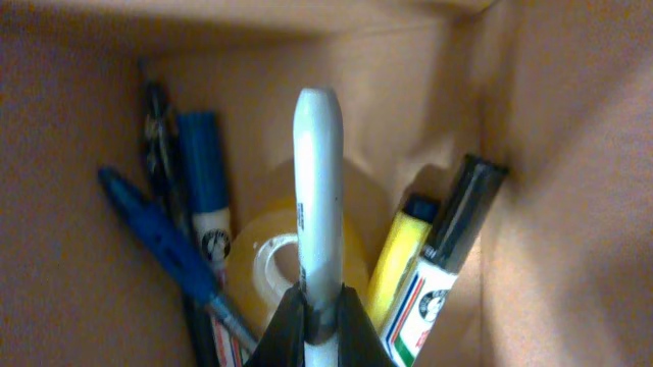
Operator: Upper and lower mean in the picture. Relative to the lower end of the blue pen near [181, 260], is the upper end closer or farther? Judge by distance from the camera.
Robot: Closer.
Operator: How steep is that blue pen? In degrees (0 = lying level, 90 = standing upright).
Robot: 11°.
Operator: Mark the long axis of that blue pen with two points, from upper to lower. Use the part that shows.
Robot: [103, 167] and [256, 348]
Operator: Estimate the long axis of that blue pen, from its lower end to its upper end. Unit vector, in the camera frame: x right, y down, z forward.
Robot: [-0.46, -0.81, -0.36]
